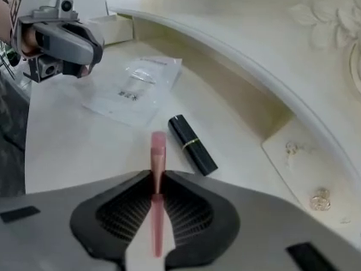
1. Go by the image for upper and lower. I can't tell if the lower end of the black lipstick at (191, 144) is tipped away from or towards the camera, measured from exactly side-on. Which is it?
towards
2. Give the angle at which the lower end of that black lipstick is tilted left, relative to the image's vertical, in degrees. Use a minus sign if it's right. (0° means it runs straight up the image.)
-33
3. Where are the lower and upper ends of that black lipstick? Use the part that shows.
(210, 173) and (173, 116)
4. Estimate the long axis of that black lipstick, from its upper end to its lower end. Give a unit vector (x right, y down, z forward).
(0.50, 0.80, -0.33)
